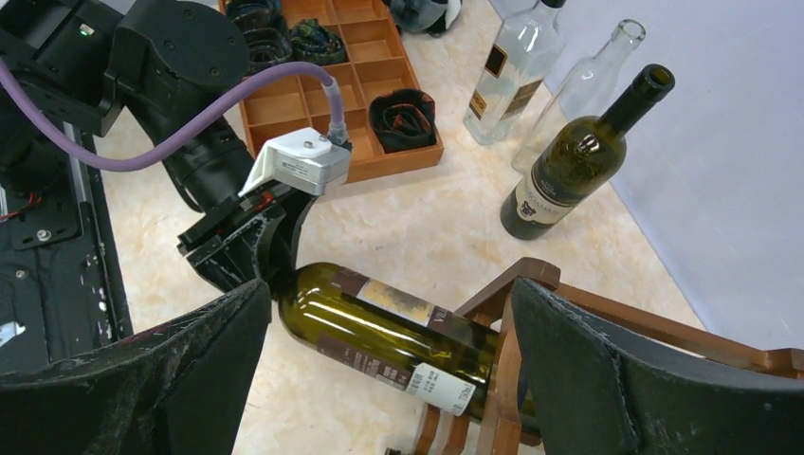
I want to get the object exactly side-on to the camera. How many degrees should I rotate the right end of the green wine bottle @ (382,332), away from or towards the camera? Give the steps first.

Ends: right (493,385); left (276,280)
Axis, left to right (right, down, forward): x=0.90, y=0.39, z=-0.16
Result: Turn it away from the camera by 6 degrees.

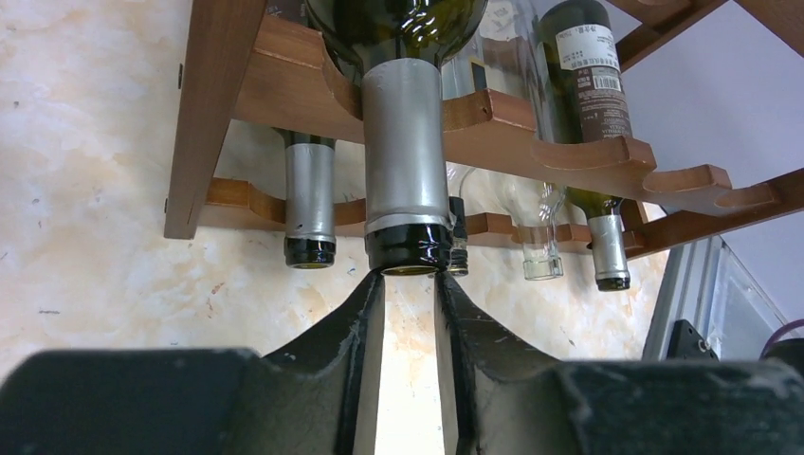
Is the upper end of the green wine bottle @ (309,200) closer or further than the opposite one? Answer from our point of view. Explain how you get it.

Ends: upper (309,130); lower (309,268)
Axis, lower to upper (right, down, forward): x=-0.06, y=-0.97, z=0.23
Result: Further.

